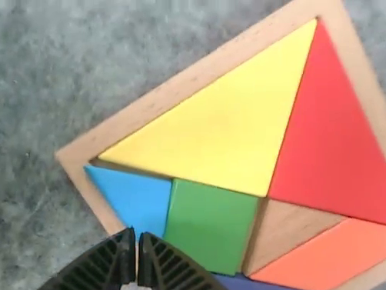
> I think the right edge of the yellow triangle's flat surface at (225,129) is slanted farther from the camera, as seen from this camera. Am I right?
yes
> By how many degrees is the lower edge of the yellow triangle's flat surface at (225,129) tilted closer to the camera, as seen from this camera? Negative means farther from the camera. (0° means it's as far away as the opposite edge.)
-2
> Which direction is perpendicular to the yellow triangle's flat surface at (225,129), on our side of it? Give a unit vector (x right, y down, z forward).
[0.16, 0.07, -0.99]
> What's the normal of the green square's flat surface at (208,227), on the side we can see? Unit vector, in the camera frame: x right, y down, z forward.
[0.16, 0.08, -0.98]
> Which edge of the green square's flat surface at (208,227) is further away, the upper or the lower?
the lower edge
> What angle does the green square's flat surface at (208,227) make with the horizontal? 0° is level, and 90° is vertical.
3 degrees
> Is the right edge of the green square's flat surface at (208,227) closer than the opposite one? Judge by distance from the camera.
no
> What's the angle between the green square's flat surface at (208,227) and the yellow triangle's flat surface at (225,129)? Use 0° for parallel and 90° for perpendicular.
1 degree
